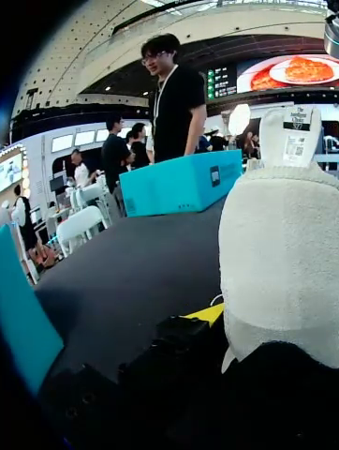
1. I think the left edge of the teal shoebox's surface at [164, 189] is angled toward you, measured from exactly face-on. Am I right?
no
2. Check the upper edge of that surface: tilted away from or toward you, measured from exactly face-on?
toward
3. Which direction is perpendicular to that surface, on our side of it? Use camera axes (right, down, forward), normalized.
[-0.58, 0.40, -0.71]
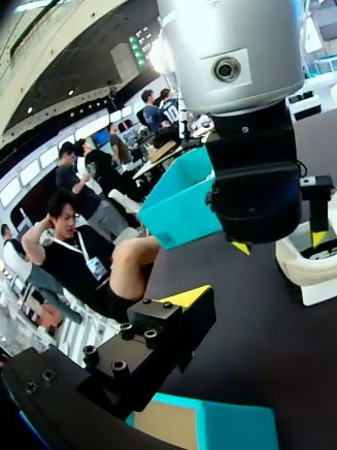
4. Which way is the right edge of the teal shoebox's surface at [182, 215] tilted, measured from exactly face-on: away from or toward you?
toward
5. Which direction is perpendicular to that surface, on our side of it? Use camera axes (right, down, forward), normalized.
[-0.29, 0.65, -0.70]
